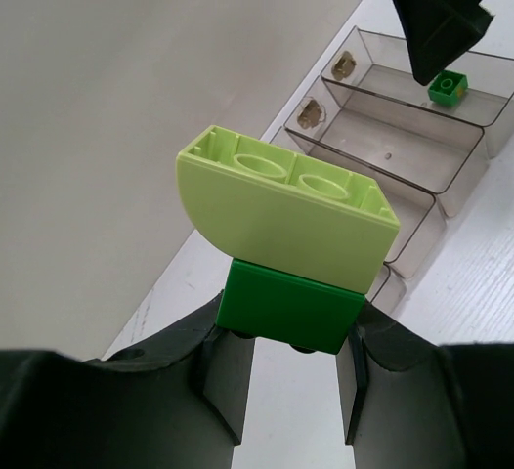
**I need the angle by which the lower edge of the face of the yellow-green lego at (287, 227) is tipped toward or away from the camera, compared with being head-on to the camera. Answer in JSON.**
{"direction": "away", "degrees": 25}

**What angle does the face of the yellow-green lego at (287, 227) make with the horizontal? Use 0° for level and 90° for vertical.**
56°

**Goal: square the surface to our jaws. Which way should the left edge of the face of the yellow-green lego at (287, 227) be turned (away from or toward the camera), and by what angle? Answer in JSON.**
{"turn": "away", "degrees": 1}

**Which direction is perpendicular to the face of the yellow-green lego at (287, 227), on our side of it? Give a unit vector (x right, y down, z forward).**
(-0.10, 0.44, -0.89)

